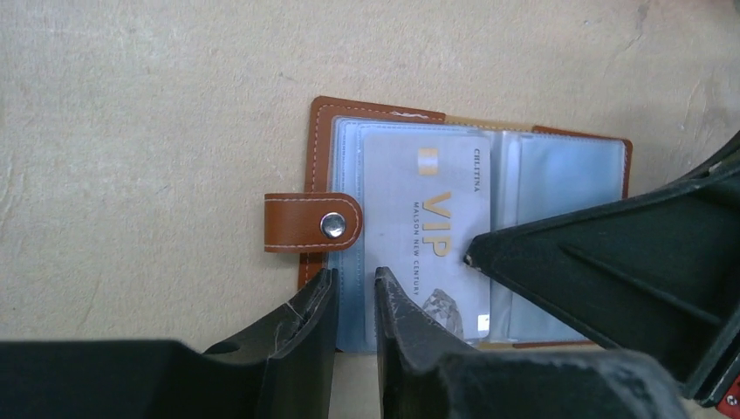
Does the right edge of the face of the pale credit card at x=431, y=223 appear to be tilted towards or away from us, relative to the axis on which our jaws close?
Away from us
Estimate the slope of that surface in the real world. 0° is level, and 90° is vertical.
6 degrees
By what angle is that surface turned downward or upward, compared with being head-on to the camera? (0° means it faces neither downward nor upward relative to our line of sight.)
Downward by 2 degrees
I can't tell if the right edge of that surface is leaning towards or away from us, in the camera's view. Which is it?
Away from us
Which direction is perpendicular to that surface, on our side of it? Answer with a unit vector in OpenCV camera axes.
x=0.14, y=-0.01, z=-0.99
